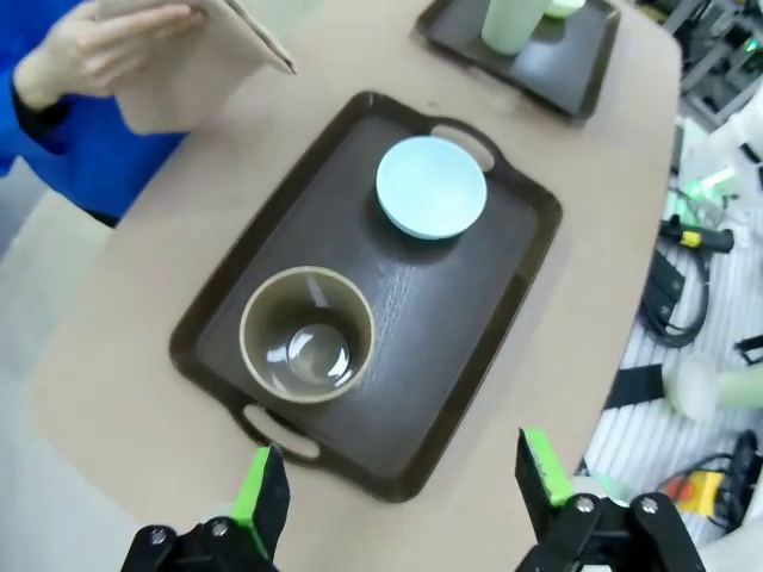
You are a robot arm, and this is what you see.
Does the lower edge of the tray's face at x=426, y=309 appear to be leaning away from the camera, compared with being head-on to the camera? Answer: No.
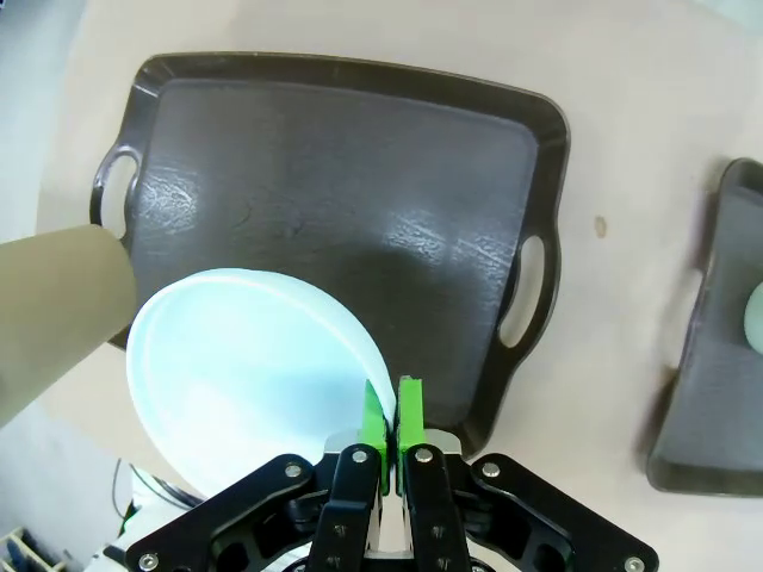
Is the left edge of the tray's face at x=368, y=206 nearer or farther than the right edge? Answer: Farther.
